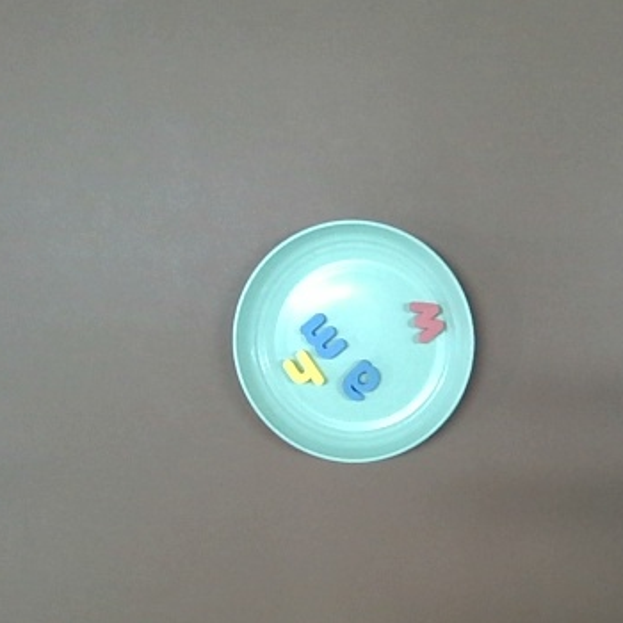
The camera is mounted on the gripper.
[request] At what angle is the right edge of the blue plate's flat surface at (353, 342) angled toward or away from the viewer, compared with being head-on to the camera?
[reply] Toward by 4 degrees.
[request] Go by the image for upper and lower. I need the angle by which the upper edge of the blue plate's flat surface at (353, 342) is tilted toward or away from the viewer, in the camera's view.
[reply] Toward by 3 degrees.
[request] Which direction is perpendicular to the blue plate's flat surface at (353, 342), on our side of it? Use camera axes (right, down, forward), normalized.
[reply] (-0.14, 0.00, -0.99)
